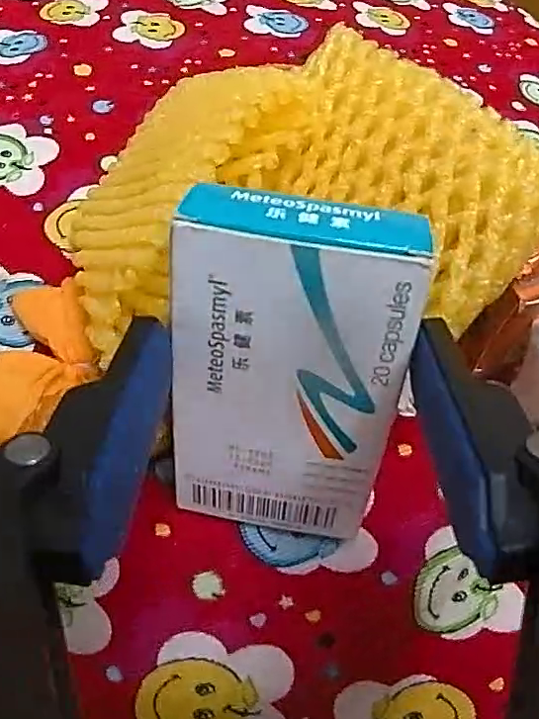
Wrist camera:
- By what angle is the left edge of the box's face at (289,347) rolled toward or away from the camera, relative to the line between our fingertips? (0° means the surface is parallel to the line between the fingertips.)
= away from the camera by 6 degrees
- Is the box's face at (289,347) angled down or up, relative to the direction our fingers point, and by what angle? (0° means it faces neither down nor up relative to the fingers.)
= down by 4 degrees
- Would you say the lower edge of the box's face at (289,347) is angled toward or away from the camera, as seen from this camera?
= away from the camera
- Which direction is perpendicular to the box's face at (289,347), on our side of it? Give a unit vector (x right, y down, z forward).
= [-0.14, 0.59, -0.79]
